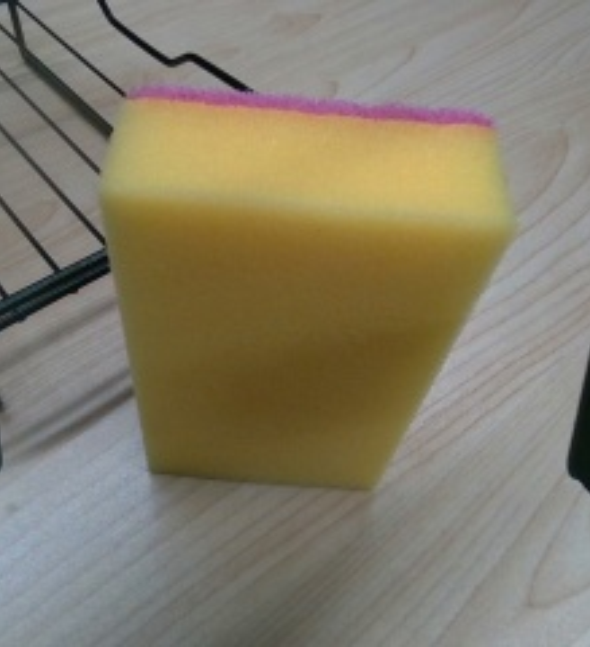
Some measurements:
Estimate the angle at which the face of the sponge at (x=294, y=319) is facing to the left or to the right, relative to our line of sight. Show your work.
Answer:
Normal (right, down, forward): (0.01, 0.78, -0.63)
Result: 1° to the right.
